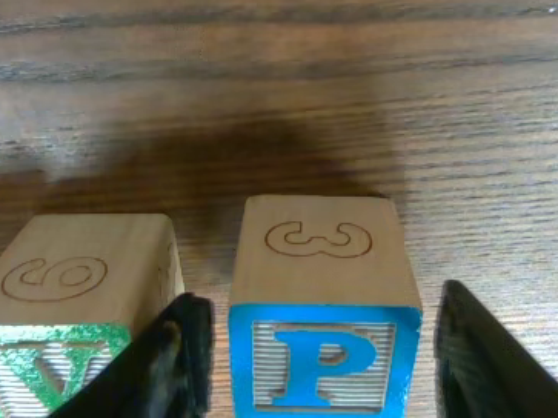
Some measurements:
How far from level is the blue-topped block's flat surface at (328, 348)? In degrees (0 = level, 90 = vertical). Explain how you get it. Normal (right, down, forward): (-0.04, 0.50, -0.86)
Up: (-0.05, 0.56, -0.82)
Result: 4 degrees
